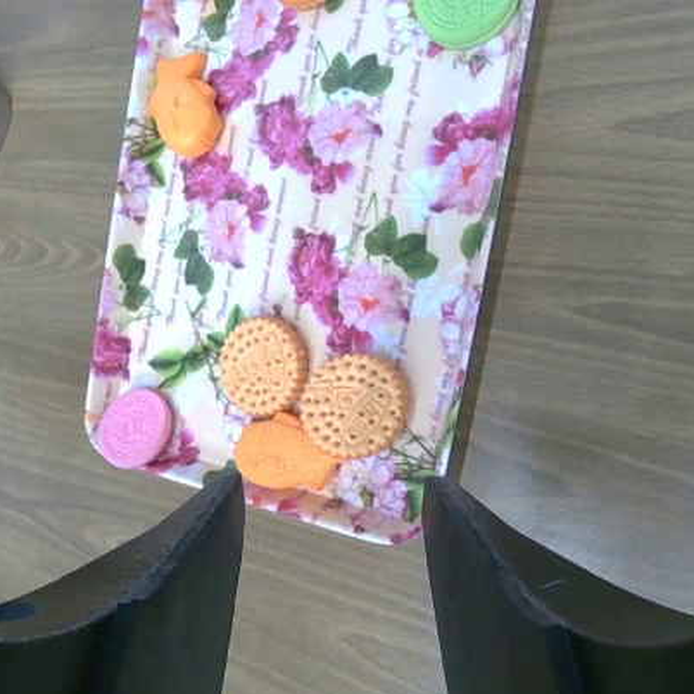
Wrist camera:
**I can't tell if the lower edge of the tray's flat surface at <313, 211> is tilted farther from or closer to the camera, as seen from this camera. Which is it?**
closer

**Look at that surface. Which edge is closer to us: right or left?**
right

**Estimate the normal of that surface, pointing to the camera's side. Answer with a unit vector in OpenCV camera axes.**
x=-0.46, y=-0.07, z=-0.88

